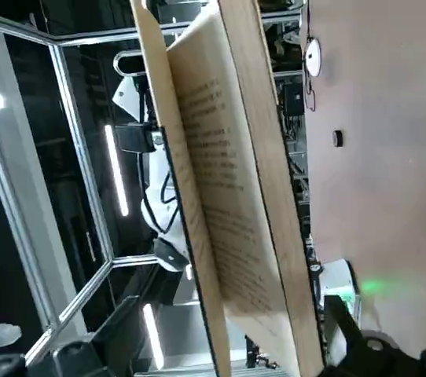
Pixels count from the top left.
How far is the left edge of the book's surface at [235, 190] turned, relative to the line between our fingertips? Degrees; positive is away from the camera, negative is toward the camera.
53
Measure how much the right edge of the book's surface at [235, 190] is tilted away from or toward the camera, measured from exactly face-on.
60 degrees toward.
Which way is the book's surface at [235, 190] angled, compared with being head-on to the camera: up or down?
Down.
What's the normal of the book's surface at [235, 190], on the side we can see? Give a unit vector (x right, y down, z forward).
x=-0.86, y=0.28, z=-0.42
